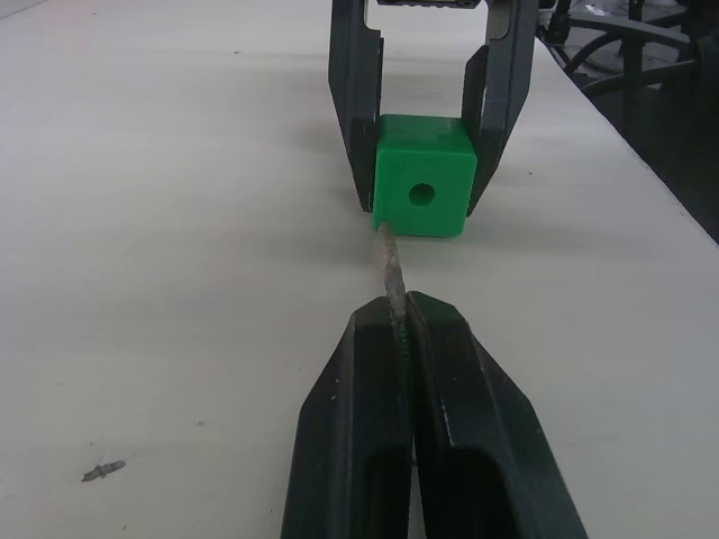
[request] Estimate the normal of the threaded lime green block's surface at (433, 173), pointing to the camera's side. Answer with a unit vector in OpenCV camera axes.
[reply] (-0.08, 0.62, -0.78)
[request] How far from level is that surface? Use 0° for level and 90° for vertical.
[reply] 86°
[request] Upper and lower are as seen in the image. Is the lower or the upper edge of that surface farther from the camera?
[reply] Lower
